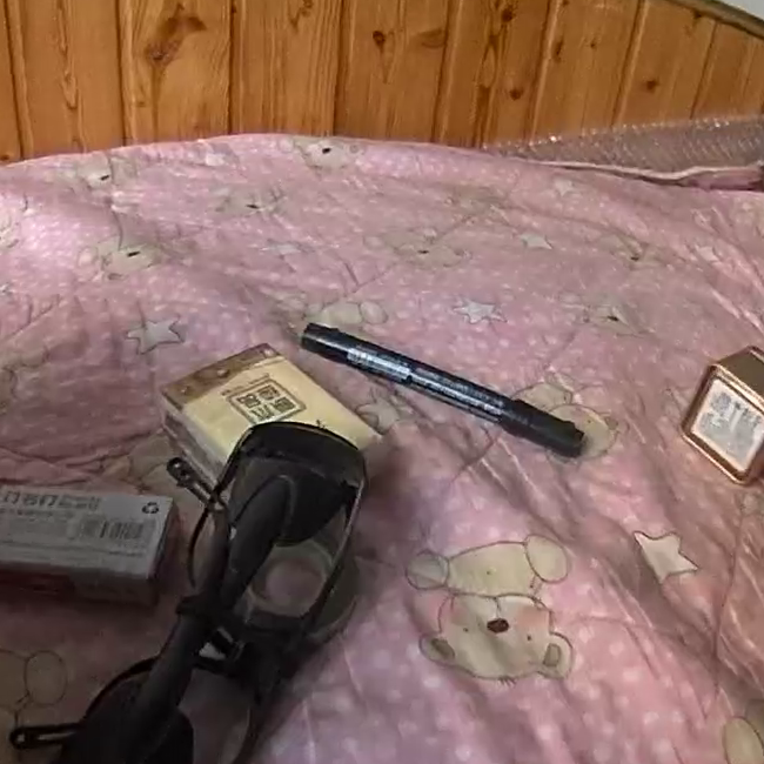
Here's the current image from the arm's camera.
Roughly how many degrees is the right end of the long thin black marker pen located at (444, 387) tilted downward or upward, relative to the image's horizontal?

downward by 22°

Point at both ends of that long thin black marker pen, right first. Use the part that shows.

(585, 448) and (300, 334)

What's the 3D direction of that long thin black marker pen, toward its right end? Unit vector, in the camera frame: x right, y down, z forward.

(0.92, 0.35, -0.18)

